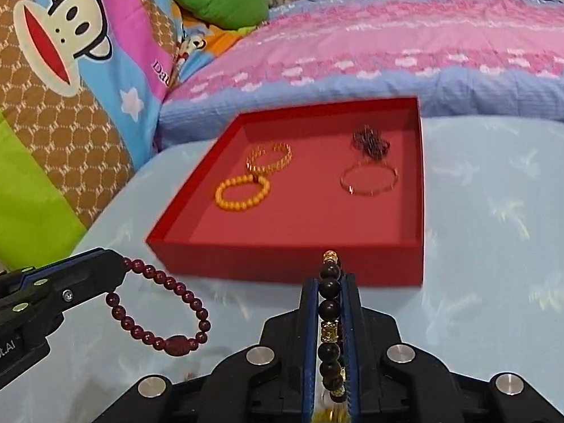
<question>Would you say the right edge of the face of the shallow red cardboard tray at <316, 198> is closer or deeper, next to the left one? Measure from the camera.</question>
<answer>Closer</answer>
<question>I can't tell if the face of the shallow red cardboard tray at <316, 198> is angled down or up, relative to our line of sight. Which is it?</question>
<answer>Up</answer>
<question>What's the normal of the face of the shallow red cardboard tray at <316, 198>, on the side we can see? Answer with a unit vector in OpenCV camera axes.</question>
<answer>x=-0.27, y=-0.73, z=-0.63</answer>
